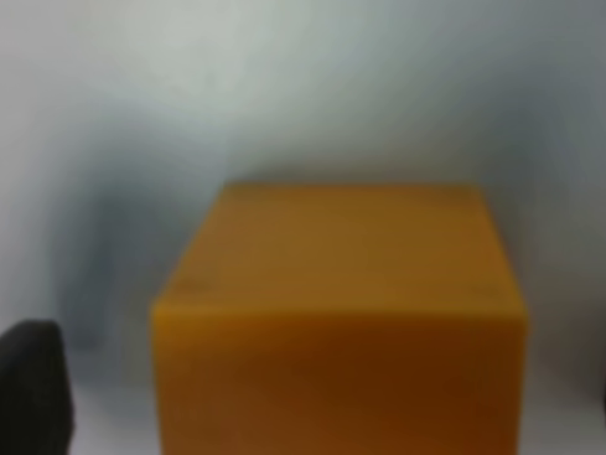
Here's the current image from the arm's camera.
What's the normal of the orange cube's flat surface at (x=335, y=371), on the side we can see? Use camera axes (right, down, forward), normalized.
x=-0.07, y=0.33, z=-0.94
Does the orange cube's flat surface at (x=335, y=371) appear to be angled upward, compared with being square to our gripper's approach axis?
Yep
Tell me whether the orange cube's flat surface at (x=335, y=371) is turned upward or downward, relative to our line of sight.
Downward
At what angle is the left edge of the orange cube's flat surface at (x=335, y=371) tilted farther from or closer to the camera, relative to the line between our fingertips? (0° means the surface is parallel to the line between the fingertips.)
4° farther from the camera
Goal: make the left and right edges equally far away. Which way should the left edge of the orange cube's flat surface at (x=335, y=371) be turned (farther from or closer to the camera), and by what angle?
Turn it 2° closer to the camera
